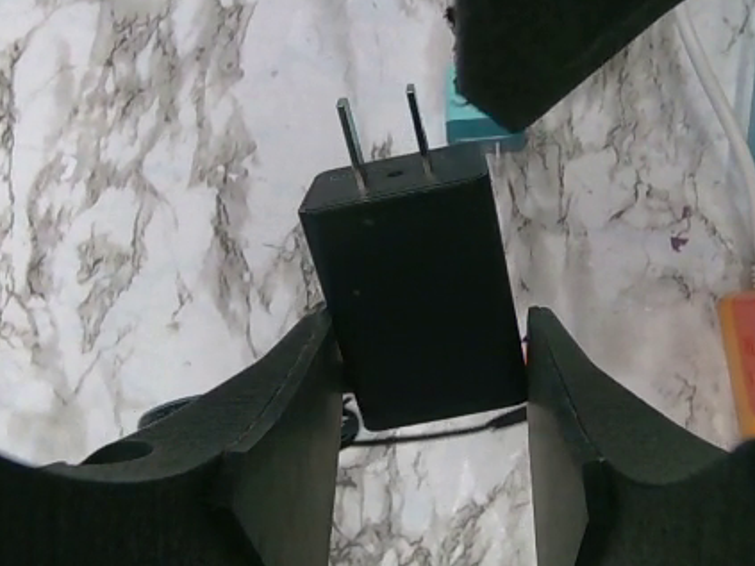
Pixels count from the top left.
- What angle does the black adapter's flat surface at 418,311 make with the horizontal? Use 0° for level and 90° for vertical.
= 27 degrees
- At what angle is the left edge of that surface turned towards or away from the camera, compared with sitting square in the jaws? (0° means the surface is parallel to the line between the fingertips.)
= 0 degrees
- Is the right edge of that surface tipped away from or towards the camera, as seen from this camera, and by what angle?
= 4 degrees towards
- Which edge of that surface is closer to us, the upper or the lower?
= Upper
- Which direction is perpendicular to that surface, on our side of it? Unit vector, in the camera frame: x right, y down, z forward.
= x=-0.11, y=0.40, z=-0.91
